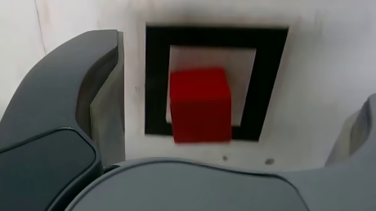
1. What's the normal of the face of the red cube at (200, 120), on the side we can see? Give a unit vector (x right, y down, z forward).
x=0.06, y=0.60, z=-0.80
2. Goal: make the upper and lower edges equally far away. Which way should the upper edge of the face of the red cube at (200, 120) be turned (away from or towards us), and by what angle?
Turn it away from us by 39°
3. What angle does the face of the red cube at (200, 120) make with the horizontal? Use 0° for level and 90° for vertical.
1°
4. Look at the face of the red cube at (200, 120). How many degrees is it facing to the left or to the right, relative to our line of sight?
Right by 6°
